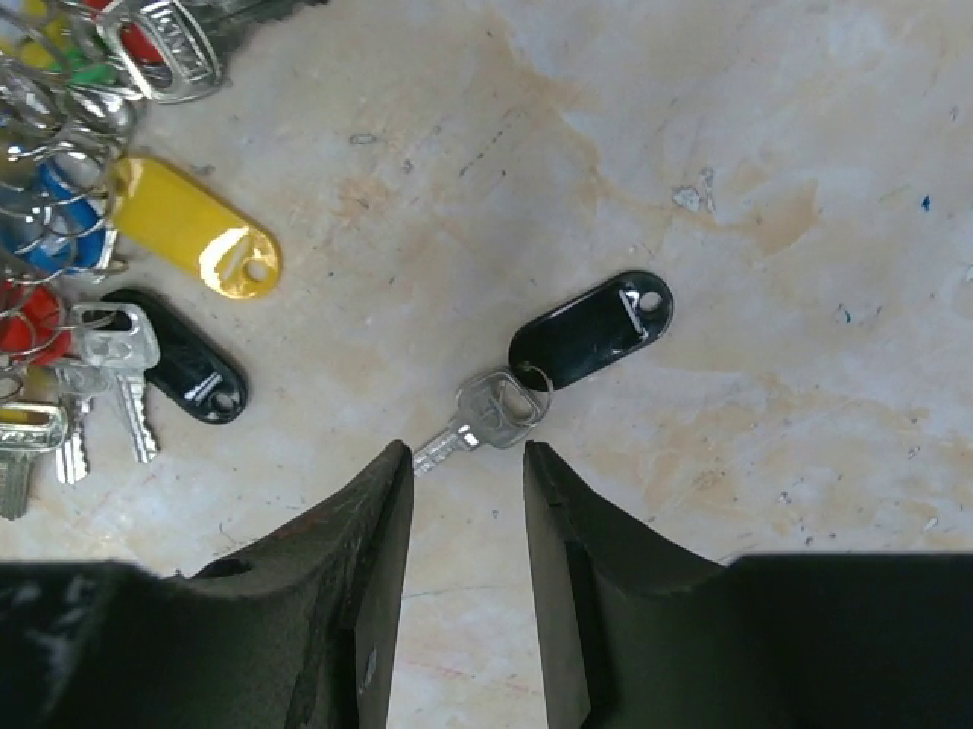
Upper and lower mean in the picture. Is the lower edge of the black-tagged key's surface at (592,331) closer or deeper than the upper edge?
deeper
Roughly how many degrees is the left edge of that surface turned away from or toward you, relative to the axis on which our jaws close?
2 deg away
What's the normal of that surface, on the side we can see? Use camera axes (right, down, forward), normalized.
(-0.02, 0.29, -0.96)
